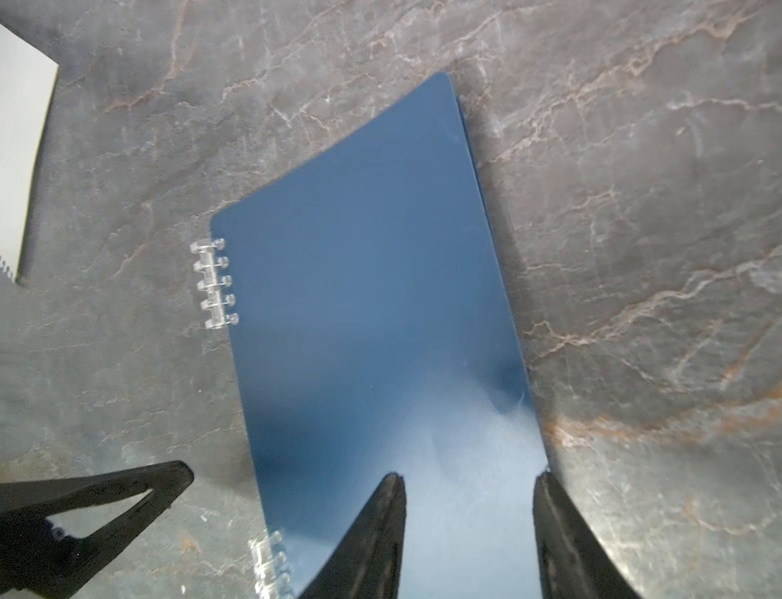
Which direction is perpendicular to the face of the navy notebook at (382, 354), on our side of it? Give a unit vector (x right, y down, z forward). [-0.56, 0.04, -0.82]
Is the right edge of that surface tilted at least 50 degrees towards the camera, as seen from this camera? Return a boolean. false
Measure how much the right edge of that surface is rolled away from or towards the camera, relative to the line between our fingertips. 21 degrees towards
